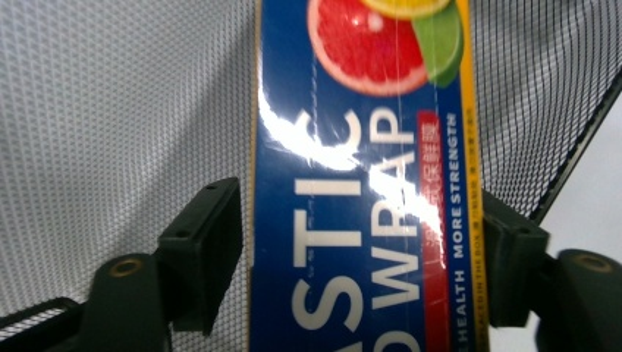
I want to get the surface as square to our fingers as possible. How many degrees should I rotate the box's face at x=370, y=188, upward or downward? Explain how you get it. Normal (right, down, forward): x=0.06, y=-0.09, z=-0.99
Fingers: x=-0.01, y=-0.29, z=0.96
Result: Turn it 22° downward
